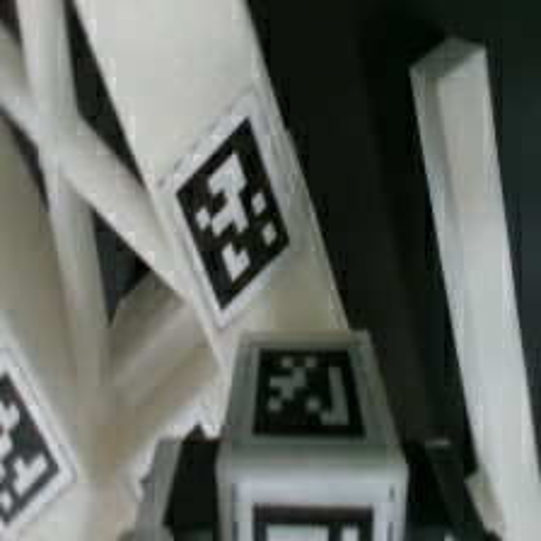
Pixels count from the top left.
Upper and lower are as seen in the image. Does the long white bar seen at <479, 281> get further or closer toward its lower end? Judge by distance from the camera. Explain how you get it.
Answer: Ends: lower <518, 540>; upper <442, 45>
Axis, upper to lower (right, down, forward): [0.42, 0.84, 0.35]
Result: Further.
